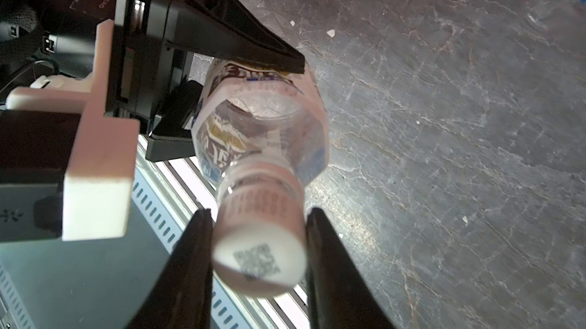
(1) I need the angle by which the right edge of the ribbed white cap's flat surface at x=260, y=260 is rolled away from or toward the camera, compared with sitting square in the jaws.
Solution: Toward by 2 degrees.
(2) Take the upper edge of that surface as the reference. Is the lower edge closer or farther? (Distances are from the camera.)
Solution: Farther.
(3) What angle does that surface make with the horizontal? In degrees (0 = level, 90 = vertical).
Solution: 22 degrees.
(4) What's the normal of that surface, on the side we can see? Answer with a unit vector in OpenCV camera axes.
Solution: x=0.07, y=0.47, z=-0.88
